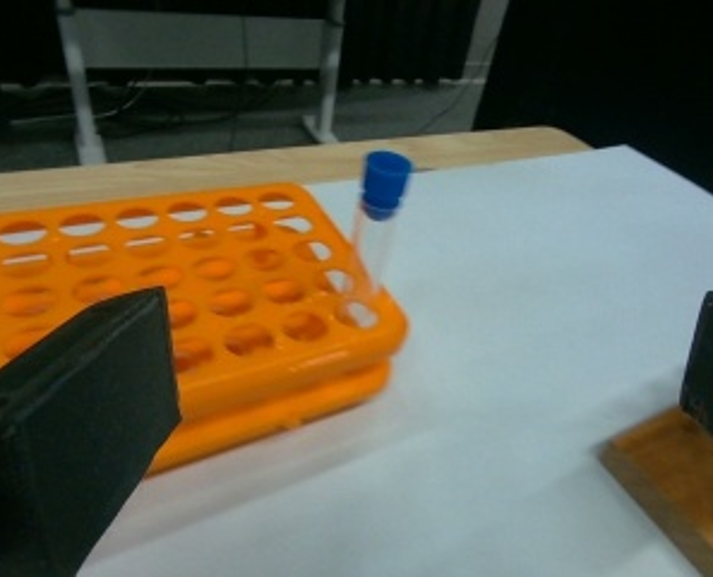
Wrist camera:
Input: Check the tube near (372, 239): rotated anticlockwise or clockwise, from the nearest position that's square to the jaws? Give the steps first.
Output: Ends: lower (354, 324); upper (390, 151)
Axis, upper to lower (right, down, forward): [-0.14, 0.71, 0.69]
Fingers: [0.04, -0.30, 0.95]
Result: clockwise
